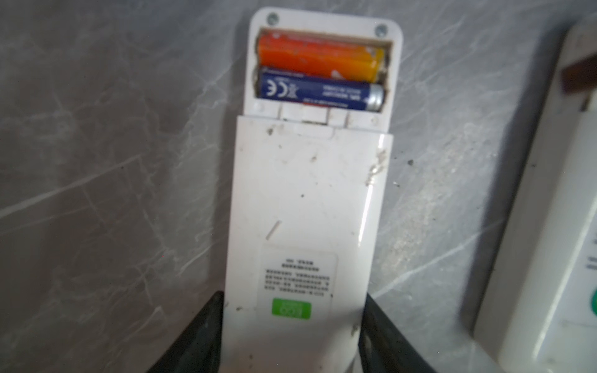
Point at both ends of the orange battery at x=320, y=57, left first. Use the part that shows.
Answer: x=257, y=45 and x=385, y=69
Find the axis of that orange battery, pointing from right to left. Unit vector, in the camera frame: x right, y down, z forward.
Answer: x=-0.98, y=-0.19, z=-0.01
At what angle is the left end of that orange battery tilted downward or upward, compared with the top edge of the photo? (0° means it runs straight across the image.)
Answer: Up by 10 degrees.
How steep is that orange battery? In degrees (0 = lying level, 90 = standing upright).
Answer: 0 degrees.
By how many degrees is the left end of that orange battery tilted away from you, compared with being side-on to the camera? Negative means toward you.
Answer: 0
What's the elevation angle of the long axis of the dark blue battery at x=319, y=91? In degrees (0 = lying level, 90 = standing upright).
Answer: 1 degree.
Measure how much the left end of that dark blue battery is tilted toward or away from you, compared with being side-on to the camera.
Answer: Toward by 3 degrees.
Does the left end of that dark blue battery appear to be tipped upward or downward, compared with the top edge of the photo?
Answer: Up.
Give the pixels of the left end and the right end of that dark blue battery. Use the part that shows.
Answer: x=258, y=82 and x=383, y=100
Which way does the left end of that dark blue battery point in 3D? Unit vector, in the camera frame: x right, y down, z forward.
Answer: x=-0.99, y=-0.15, z=-0.01
